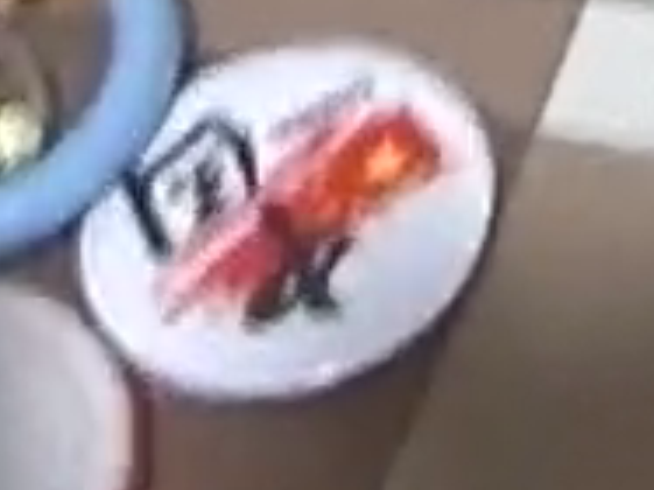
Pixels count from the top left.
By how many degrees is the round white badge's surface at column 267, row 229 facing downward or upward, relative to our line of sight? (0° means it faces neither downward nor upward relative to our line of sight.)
up by 33 deg
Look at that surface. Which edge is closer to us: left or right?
right
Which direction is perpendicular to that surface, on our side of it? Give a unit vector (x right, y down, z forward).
(-0.26, -0.52, -0.81)
